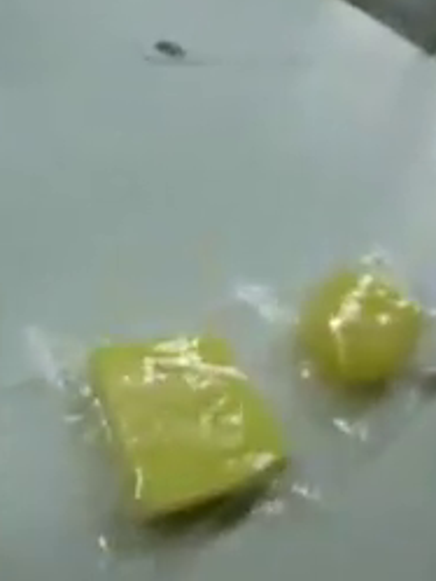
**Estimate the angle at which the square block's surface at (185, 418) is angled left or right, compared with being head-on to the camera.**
15 deg right

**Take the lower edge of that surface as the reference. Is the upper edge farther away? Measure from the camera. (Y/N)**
Y

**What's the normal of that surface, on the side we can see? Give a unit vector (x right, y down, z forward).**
(0.31, -0.55, -0.78)

